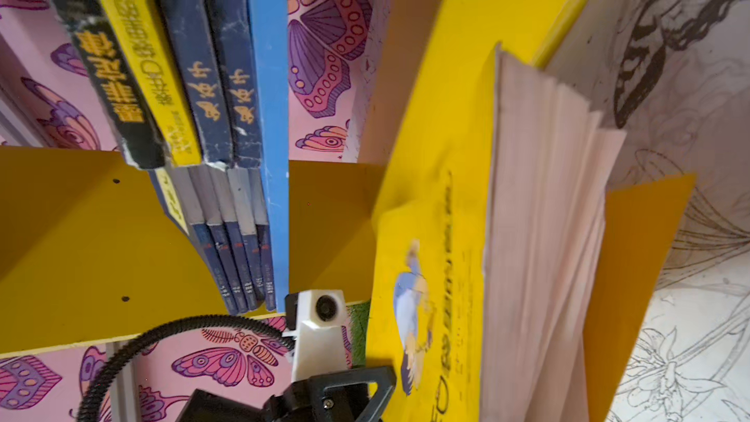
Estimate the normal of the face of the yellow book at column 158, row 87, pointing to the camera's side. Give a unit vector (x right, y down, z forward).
[0.12, 0.85, -0.50]

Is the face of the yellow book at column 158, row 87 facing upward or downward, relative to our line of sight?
down

